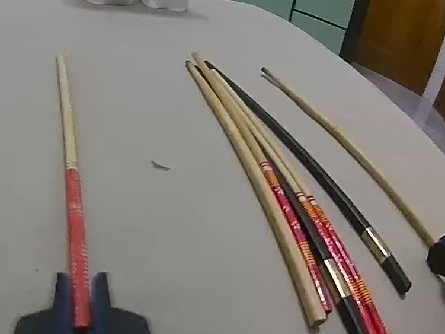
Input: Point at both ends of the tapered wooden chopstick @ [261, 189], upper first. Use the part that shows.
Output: [188, 60] and [317, 325]
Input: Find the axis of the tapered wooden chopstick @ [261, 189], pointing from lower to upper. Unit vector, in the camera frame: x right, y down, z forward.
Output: (-0.29, -0.63, 0.72)
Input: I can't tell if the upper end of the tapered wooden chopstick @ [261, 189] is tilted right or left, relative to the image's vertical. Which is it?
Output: left
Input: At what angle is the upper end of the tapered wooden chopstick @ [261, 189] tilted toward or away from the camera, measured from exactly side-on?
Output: away by 49 degrees
